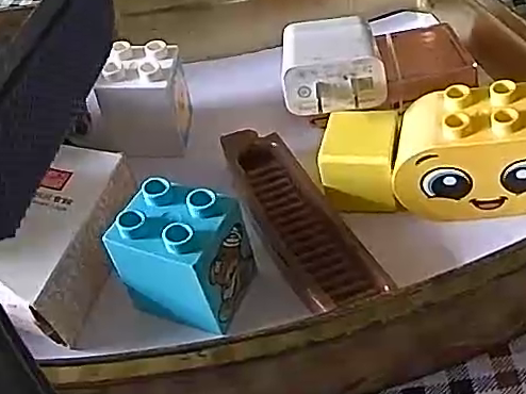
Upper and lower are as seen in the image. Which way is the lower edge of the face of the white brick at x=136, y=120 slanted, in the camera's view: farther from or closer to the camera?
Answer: Farther
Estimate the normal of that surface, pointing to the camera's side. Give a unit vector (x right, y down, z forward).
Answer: x=0.00, y=0.72, z=-0.69
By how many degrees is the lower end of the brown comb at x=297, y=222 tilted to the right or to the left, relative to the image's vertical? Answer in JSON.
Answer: {"direction": "right", "degrees": 32}
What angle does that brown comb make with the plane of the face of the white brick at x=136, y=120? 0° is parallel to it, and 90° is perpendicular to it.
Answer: 71°
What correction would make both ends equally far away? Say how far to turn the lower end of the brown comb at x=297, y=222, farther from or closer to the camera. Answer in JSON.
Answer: {"turn": "farther", "degrees": 43}
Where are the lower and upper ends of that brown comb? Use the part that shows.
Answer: x=357, y=311 and x=241, y=128
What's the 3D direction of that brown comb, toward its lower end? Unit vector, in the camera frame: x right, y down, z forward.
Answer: x=0.33, y=0.63, z=-0.70
